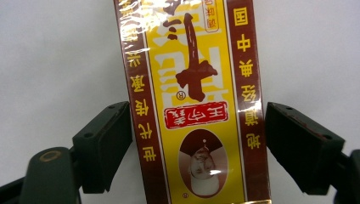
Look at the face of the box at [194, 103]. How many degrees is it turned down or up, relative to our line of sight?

8° down.

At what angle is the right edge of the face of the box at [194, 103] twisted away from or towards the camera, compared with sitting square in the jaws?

1° towards the camera.

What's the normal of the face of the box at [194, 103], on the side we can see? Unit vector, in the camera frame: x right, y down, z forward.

x=-0.02, y=0.13, z=-0.99

